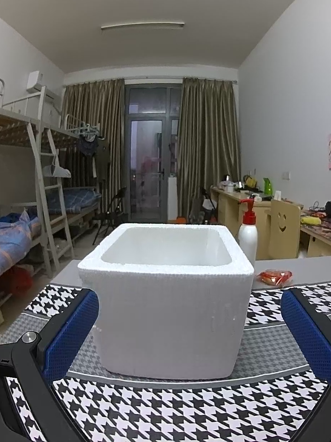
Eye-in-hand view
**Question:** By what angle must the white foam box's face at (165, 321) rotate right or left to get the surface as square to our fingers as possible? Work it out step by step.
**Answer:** Normal (right, down, forward): [-0.10, 0.23, -0.97]
Fingers: [0.09, -0.24, 0.97]
Result: 0 degrees

